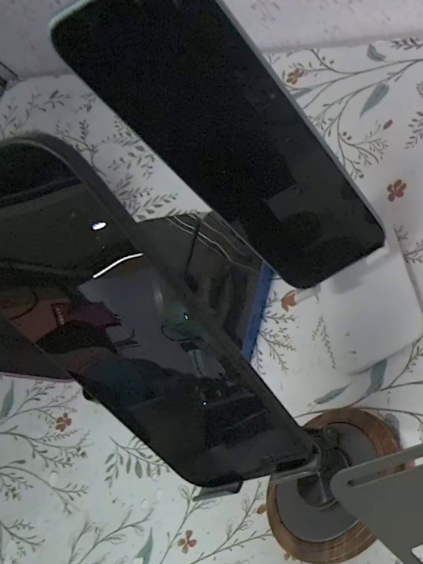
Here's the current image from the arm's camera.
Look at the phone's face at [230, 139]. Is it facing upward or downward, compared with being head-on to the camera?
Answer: Down.
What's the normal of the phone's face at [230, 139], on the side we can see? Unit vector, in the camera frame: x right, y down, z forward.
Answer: x=-0.08, y=0.59, z=-0.80
